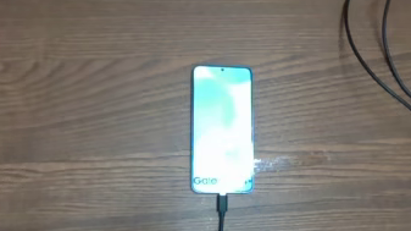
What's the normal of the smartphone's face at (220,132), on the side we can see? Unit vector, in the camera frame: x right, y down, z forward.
(0.08, -0.26, -0.96)
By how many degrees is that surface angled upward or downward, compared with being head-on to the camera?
13 degrees up.
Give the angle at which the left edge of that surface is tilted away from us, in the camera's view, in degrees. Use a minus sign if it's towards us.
-7
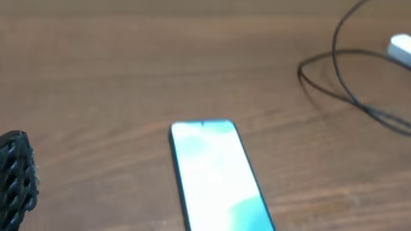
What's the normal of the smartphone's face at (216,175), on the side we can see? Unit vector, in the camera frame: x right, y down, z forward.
(0.14, -0.73, -0.67)
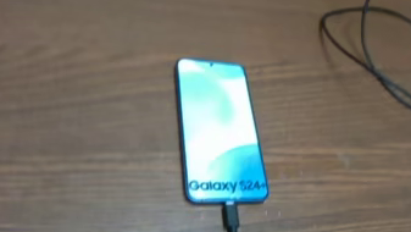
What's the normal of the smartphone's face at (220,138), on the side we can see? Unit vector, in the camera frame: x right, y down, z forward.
(0.24, -0.56, -0.79)
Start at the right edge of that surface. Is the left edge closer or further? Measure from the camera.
Closer.
